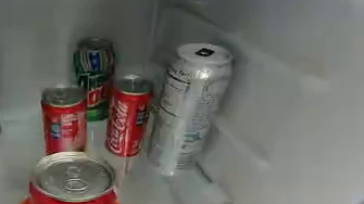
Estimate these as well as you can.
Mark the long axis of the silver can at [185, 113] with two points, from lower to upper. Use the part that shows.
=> [163, 174] and [209, 44]
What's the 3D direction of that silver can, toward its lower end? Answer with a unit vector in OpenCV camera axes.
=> [-0.24, 0.87, 0.43]
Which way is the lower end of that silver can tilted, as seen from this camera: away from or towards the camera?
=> Away
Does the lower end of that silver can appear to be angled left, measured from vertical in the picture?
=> Yes
